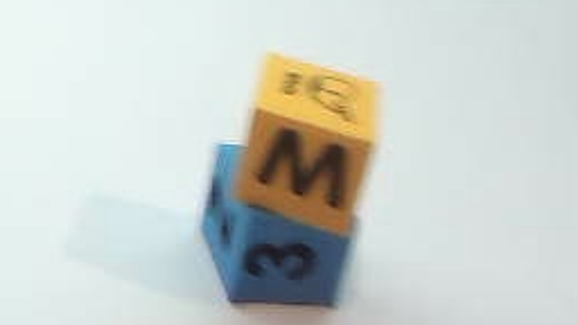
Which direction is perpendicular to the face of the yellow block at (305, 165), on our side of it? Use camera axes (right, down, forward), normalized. x=-0.07, y=0.56, z=-0.83
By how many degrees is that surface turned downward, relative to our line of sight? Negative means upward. 34
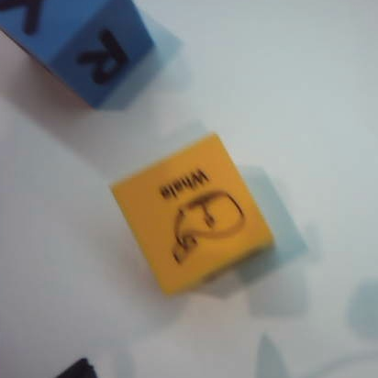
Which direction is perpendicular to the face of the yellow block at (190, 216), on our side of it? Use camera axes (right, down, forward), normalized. x=-0.19, y=-0.22, z=-0.96
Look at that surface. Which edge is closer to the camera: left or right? Right
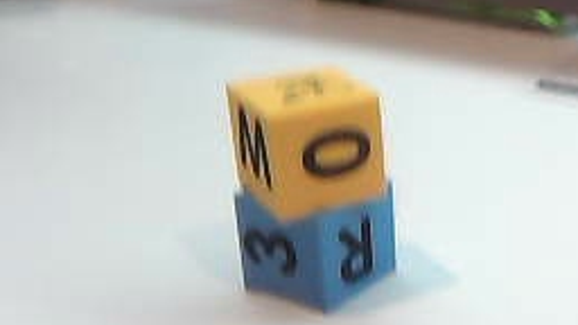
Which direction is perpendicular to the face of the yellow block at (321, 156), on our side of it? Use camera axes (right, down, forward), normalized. x=0.40, y=0.37, z=-0.84
